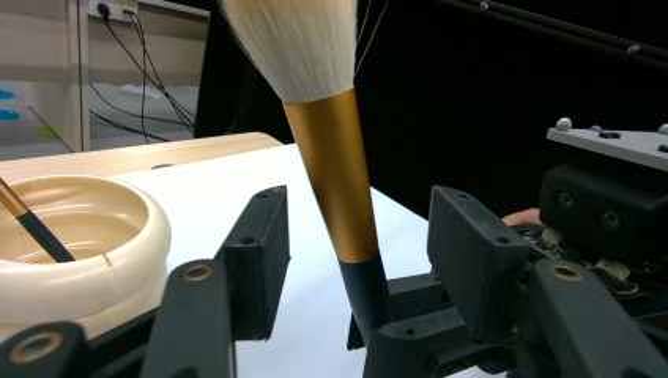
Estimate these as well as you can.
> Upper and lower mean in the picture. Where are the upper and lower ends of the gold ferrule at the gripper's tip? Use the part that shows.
column 320, row 95 and column 359, row 262
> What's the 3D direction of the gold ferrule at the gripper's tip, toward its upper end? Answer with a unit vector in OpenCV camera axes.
[-0.21, -0.85, -0.49]
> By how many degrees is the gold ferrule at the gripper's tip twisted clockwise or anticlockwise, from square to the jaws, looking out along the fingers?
12° anticlockwise.
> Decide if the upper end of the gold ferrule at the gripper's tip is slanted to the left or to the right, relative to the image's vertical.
Left.
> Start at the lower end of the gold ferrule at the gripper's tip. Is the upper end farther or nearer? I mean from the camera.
Nearer.
